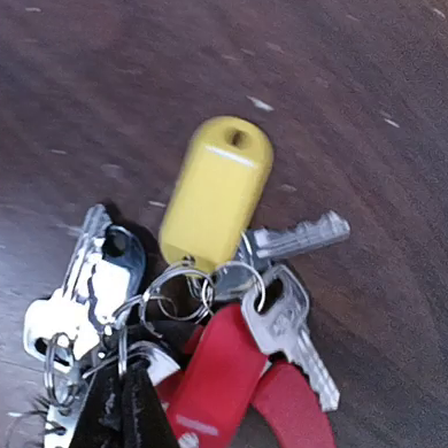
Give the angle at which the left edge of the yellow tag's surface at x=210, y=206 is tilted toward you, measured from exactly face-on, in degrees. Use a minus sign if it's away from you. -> 0
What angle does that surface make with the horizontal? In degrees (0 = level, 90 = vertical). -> 6°
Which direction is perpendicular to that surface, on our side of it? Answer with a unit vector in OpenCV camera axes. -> (0.04, -0.01, -1.00)
